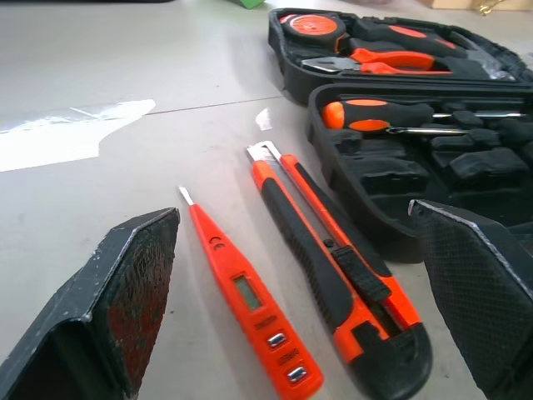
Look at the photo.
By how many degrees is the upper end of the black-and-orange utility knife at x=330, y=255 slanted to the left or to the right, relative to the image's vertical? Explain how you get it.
Ends: upper x=256, y=142; lower x=419, y=391
Result: 33° left

